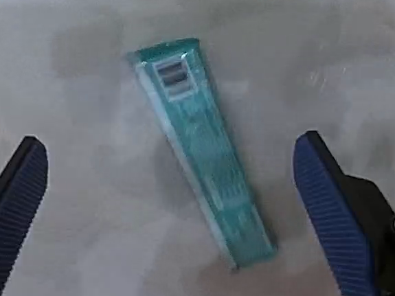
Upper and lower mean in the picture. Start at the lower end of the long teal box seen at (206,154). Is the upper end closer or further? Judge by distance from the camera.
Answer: Closer
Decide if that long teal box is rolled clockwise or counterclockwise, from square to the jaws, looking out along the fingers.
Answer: Counterclockwise
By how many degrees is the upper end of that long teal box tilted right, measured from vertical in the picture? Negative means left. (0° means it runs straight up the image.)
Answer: -24
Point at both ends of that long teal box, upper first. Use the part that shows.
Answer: (157,42) and (255,265)
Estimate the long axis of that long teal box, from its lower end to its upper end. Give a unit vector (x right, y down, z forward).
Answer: (-0.34, -0.77, -0.54)
